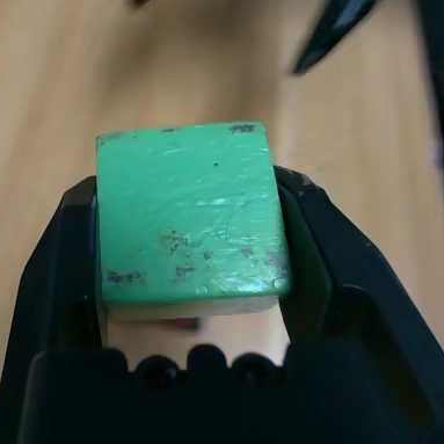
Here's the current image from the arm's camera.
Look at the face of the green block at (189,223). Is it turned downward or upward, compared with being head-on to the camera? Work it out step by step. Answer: Normal (right, down, forward): [0.09, -0.36, -0.93]
Result: up
